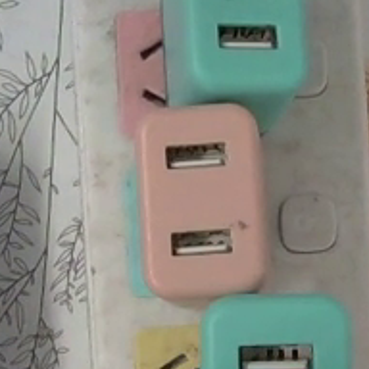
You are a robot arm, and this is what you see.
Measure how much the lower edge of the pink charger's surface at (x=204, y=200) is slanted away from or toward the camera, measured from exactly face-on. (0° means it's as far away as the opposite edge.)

8 degrees toward

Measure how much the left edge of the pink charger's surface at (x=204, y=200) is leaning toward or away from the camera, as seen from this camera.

4 degrees away

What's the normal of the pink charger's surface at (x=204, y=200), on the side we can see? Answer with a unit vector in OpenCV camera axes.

x=-0.10, y=-0.15, z=-0.98

